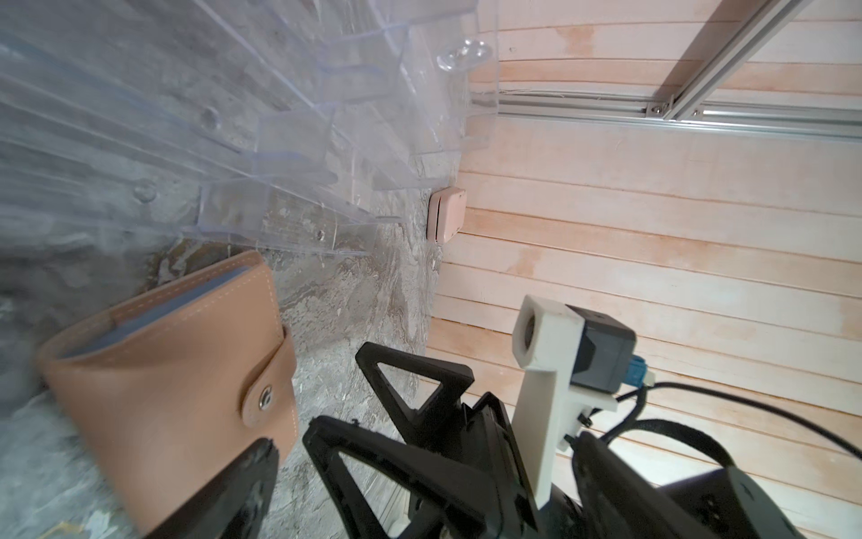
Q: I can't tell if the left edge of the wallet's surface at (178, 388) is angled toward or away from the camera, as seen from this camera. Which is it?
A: toward
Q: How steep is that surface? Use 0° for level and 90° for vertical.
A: 2°
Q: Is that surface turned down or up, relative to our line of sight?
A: down
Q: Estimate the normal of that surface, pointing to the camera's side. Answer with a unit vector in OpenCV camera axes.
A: x=0.94, y=0.20, z=-0.26
